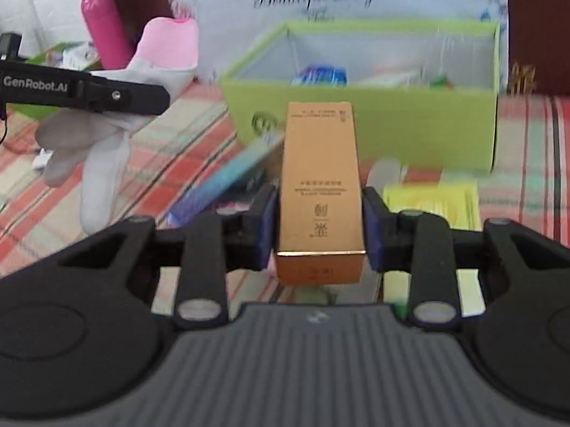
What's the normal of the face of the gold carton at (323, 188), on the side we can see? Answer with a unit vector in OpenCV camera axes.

[-0.07, -0.54, -0.84]

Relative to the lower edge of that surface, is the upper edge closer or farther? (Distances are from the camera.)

Farther.

